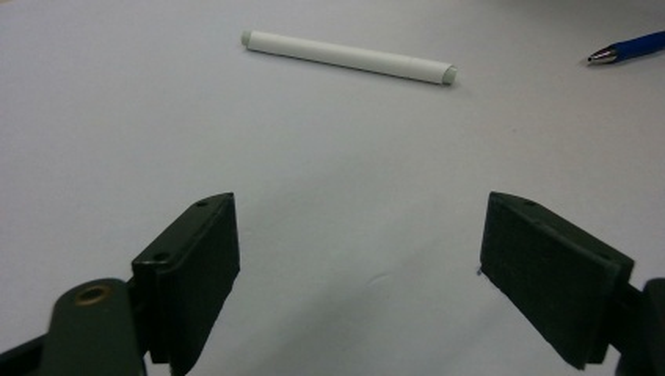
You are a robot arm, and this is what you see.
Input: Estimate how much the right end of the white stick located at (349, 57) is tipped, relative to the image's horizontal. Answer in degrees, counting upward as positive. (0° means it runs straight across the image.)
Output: -10
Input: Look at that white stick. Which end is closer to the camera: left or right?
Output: Right.
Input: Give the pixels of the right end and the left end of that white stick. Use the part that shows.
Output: (456, 77) and (240, 38)
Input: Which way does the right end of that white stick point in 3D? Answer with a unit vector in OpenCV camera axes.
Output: x=0.95, y=0.25, z=-0.20
